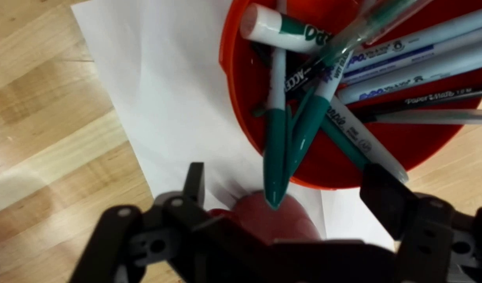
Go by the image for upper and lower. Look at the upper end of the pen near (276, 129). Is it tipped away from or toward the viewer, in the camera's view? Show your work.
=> Ends: upper (279, 47); lower (272, 209)
Axis, lower to upper (right, down, forward): (0.07, -0.95, 0.32)
Result: Away from the viewer.
